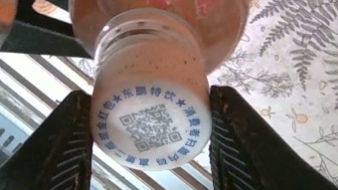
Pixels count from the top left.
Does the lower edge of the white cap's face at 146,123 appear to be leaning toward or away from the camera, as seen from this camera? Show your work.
Normal (right, down, forward): (0.02, 0.56, -0.83)
Result: away

